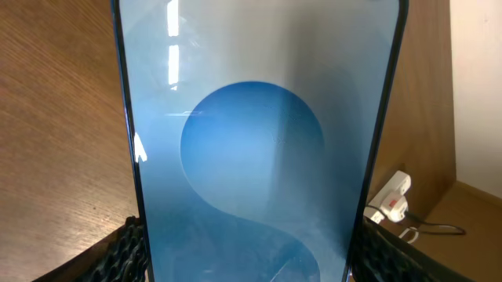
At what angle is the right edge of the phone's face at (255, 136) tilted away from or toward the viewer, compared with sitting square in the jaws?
0°.
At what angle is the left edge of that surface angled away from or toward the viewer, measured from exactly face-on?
1° toward the viewer.
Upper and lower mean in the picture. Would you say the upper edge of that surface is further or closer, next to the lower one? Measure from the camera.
Closer.
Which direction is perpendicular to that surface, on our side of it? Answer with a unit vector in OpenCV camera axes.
(0.00, 0.26, -0.97)
